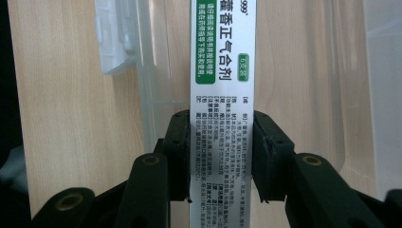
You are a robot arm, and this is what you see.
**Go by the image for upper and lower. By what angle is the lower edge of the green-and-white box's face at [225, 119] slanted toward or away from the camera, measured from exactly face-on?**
4 degrees away from the camera

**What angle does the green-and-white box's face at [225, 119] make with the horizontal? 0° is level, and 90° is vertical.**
3 degrees

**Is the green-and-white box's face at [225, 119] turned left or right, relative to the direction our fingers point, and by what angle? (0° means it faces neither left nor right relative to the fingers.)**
1 degree left

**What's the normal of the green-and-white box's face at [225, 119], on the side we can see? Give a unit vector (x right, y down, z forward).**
(-0.02, 0.04, -1.00)

